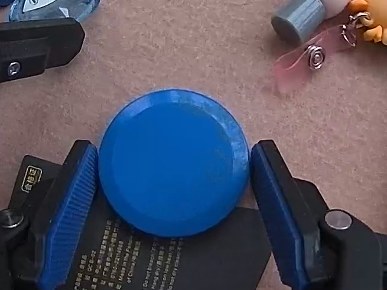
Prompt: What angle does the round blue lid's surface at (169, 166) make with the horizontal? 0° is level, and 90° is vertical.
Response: 2 degrees

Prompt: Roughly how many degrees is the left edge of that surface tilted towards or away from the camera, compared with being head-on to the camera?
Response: 6 degrees away from the camera

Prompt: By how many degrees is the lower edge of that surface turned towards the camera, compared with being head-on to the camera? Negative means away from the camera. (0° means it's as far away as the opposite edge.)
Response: 1

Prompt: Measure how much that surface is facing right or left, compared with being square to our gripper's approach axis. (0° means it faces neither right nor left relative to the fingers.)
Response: 7 degrees left

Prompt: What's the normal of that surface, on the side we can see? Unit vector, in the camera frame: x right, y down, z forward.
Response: (-0.04, -0.08, -1.00)

